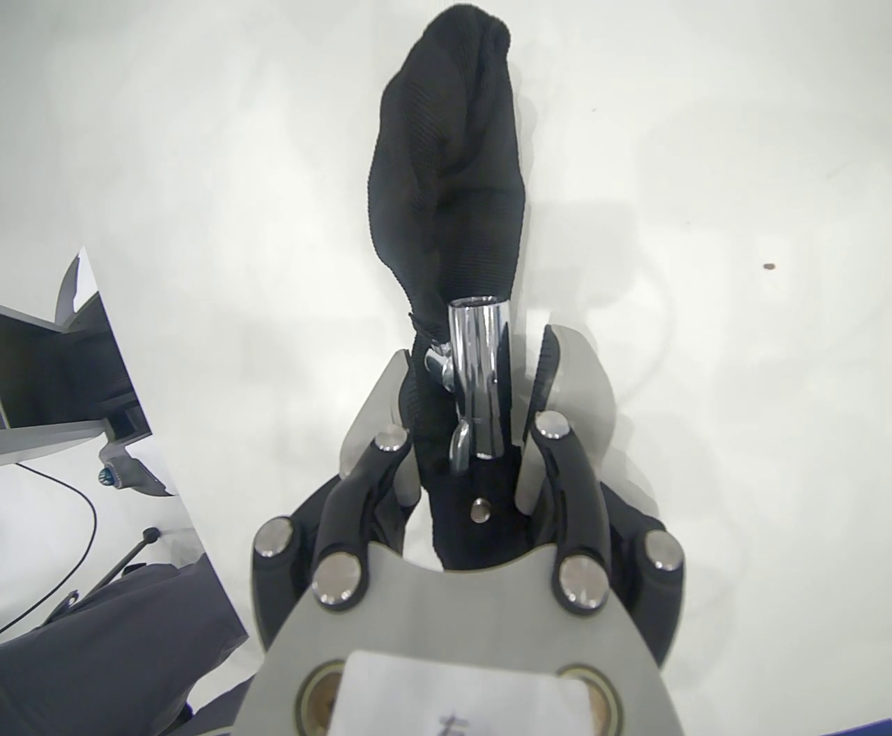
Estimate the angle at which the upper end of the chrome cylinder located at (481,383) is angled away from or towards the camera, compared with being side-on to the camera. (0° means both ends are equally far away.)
towards by 8°
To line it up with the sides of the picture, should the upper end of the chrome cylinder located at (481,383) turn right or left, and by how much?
turn it left by 1°
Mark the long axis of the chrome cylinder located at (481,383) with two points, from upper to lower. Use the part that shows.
(483,296) and (479,474)
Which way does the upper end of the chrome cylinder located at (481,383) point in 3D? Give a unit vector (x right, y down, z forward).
(0.01, -1.00, -0.08)
